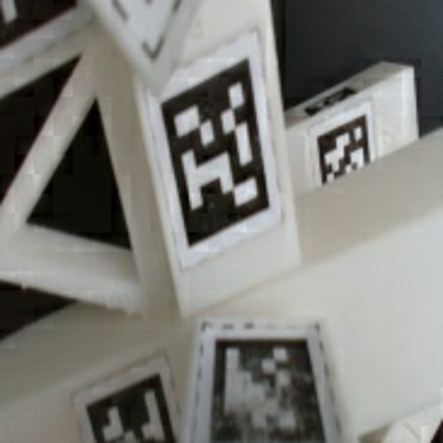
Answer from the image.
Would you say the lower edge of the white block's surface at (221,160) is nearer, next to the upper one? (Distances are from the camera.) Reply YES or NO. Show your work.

Normal (right, down, forward): [0.00, 0.34, -0.94]
Result: NO

